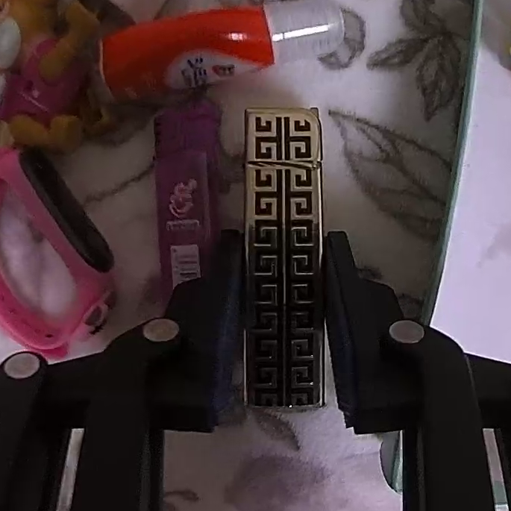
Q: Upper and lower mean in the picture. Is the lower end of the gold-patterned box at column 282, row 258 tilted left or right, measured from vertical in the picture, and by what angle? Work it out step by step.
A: Ends: lower column 283, row 407; upper column 280, row 108
Result: Right by 1 deg.
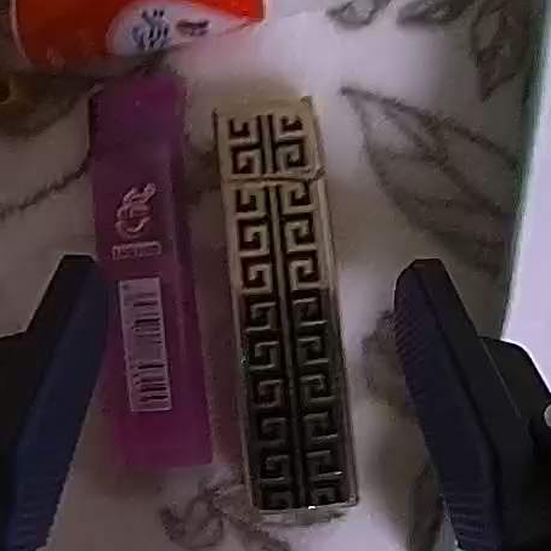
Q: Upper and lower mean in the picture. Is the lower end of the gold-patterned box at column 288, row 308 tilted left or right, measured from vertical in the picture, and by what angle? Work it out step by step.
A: Ends: lower column 304, row 514; upper column 270, row 101
Result: Right by 5 deg.
